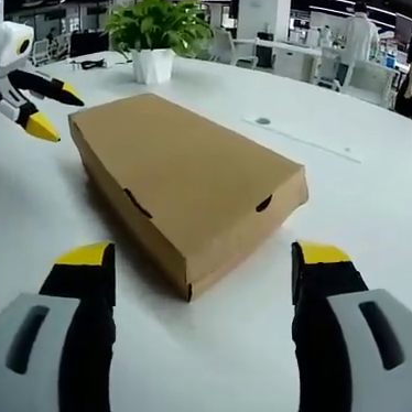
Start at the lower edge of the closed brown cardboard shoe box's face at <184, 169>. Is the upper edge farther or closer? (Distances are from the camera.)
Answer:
farther
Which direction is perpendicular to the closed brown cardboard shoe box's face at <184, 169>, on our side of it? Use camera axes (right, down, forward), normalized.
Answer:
[0.03, -0.69, -0.72]
